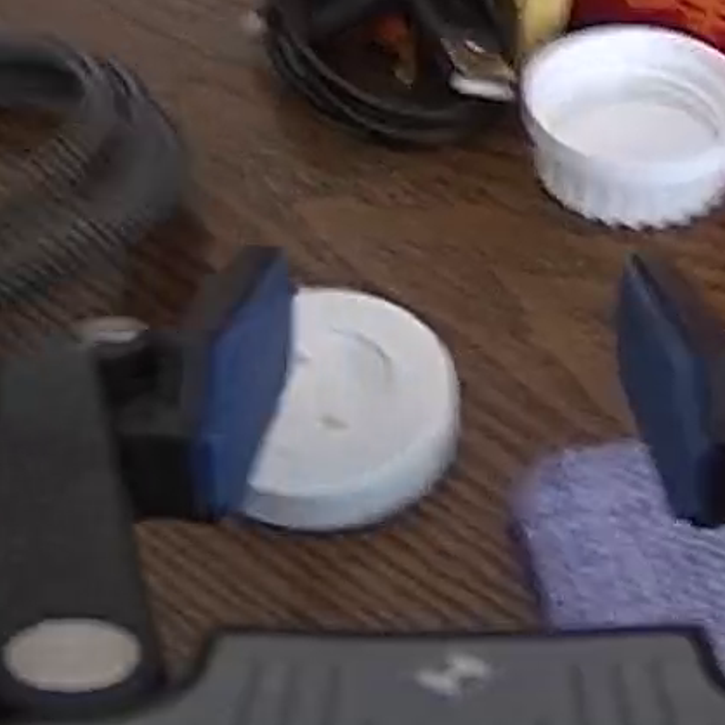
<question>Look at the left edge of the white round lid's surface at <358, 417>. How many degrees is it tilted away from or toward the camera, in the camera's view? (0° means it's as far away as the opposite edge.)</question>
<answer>6 degrees away</answer>
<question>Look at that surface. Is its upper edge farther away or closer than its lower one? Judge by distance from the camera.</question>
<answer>farther away</answer>
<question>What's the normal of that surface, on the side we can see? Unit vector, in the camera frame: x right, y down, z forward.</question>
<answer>(-0.08, -0.65, -0.75)</answer>
